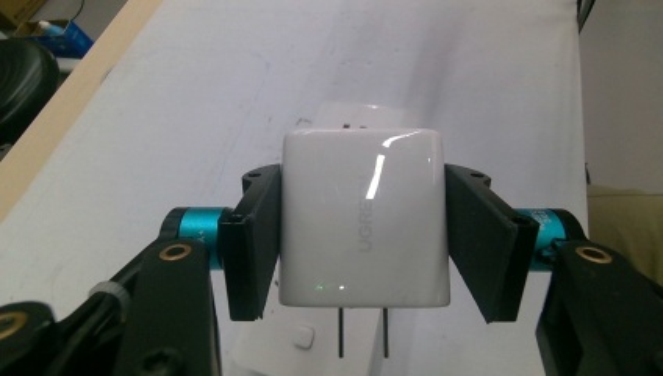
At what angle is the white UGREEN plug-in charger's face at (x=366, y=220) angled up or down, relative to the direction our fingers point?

Up by 27 deg

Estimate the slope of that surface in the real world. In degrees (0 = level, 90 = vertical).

19 deg

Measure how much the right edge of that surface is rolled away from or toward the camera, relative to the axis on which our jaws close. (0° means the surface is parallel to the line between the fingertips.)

Toward by 3 deg

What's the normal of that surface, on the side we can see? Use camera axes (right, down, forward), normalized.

x=-0.05, y=-0.16, z=-0.99

